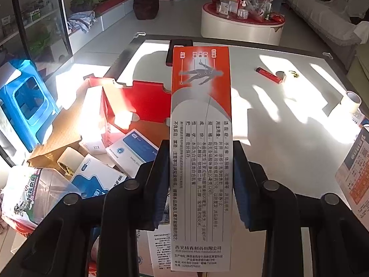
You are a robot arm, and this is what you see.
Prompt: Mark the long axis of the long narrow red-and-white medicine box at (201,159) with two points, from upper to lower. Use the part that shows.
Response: (202,45) and (199,271)

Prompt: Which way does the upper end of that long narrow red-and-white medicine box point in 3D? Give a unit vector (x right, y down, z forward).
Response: [0.03, -0.99, 0.14]

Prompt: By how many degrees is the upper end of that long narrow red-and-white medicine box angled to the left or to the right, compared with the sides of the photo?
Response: 1 degree to the right

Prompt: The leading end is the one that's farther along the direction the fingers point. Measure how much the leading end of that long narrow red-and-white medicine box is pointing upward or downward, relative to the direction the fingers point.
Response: 54 degrees upward

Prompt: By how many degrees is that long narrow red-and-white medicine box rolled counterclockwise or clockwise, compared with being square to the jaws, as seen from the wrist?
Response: 1 degree clockwise

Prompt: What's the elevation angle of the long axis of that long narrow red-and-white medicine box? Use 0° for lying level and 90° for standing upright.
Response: 30 degrees

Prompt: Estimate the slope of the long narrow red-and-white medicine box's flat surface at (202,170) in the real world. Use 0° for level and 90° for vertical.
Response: 31 degrees

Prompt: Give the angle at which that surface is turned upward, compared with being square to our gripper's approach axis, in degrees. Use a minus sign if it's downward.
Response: 36

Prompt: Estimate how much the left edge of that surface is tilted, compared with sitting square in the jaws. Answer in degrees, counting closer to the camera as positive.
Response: -2

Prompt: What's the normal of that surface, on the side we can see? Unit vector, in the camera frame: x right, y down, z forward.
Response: [-0.09, -0.14, -0.99]

